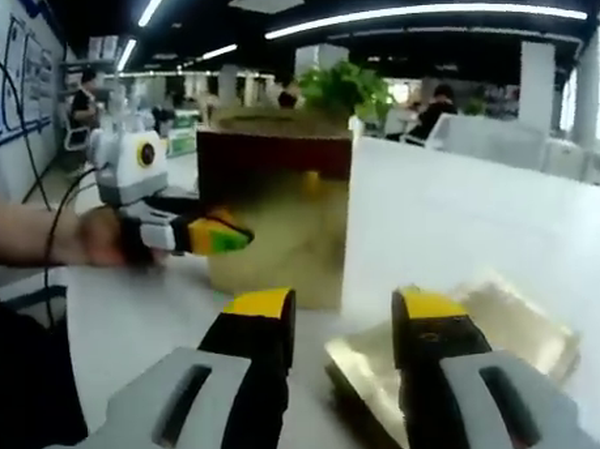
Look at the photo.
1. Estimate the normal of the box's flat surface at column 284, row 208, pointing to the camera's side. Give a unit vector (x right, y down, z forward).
(-0.22, 0.42, -0.88)
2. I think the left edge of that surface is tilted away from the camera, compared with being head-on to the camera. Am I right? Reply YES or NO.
YES
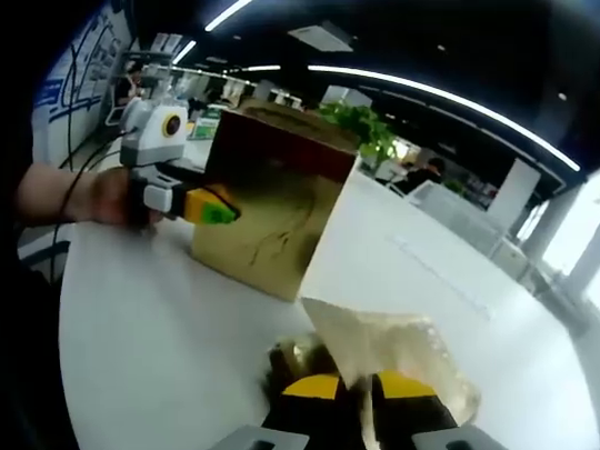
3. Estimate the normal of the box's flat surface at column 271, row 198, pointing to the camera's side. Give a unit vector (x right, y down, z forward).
(-0.26, 0.33, -0.91)
